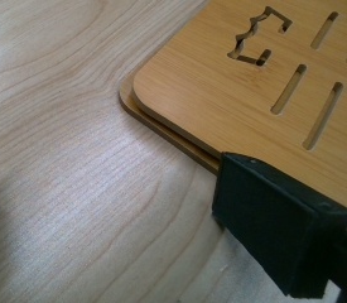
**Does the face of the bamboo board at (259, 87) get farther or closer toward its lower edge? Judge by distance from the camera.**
closer

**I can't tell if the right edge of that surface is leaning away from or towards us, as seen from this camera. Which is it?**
away

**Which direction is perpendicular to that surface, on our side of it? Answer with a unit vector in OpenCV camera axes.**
(0.29, -0.46, -0.84)

